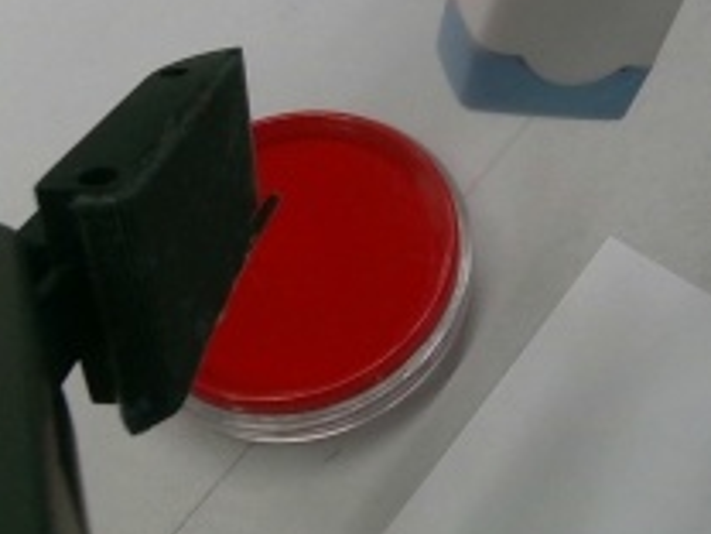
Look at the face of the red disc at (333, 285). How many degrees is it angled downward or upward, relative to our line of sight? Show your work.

Normal (right, down, forward): [-0.15, -0.51, -0.85]
Result: Up by 29 degrees.

